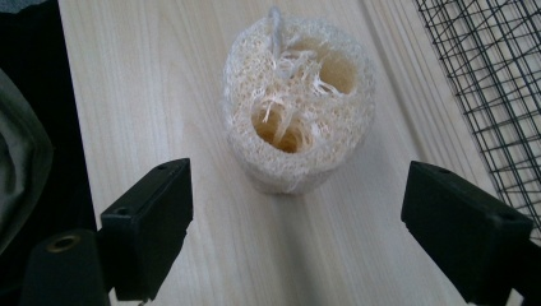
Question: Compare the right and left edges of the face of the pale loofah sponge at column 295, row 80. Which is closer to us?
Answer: Left.

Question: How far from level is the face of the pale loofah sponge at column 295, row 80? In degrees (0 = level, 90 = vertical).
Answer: 11°.

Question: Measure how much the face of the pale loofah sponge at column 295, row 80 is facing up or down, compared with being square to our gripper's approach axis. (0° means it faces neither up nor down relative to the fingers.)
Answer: 22° up.

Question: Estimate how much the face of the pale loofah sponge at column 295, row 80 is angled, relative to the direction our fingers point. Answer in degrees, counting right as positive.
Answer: 8

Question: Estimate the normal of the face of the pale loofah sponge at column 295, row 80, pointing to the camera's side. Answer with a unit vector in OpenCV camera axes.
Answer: (0.14, -0.06, -0.99)

